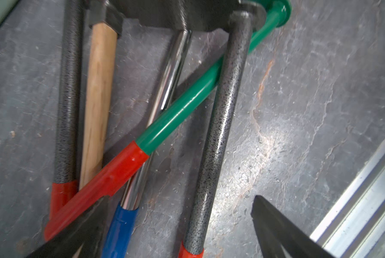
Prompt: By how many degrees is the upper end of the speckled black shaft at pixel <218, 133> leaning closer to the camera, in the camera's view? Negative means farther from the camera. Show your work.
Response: Ends: upper <245, 11>; lower <191, 253>
Axis, lower to upper (right, down, forward): [0.22, -0.97, -0.04]
Result: 3

